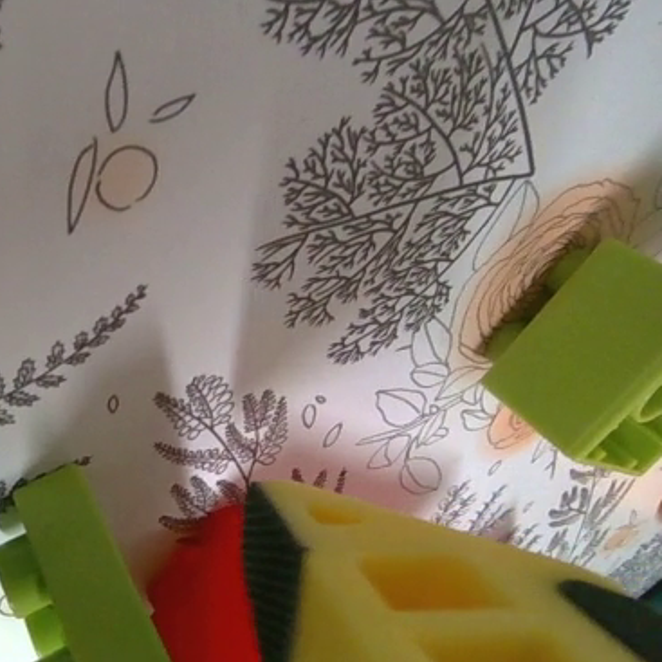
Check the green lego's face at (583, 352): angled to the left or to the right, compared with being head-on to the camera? left
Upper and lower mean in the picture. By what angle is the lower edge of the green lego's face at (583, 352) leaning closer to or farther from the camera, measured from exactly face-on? 10 degrees closer
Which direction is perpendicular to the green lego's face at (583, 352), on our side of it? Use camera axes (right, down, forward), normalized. x=-0.56, y=-0.19, z=-0.81
